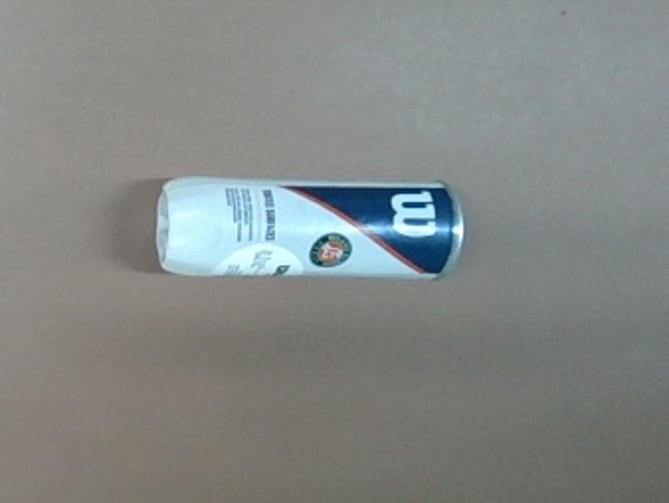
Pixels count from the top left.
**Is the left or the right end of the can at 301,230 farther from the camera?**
The right end

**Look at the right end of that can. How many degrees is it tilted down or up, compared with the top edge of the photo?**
1 degree down

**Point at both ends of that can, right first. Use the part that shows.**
462,234 and 157,227

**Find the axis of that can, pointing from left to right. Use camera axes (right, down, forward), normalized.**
(0.94, 0.02, 0.35)

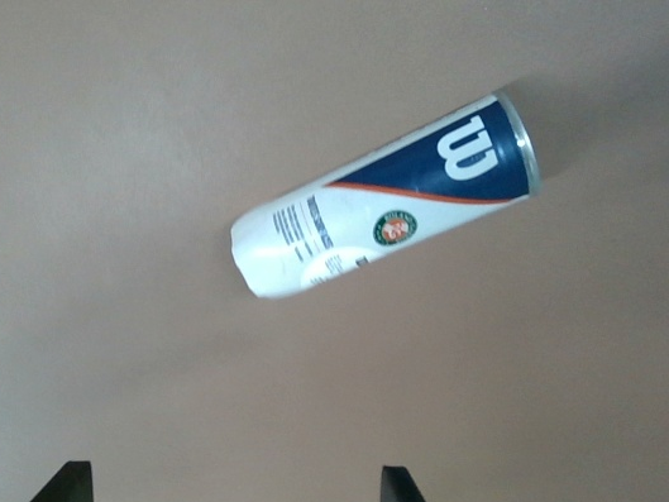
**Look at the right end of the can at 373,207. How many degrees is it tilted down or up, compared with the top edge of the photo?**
25 degrees up

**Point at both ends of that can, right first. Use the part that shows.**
528,135 and 239,270

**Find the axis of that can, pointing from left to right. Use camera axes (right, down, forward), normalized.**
(0.90, -0.40, -0.17)

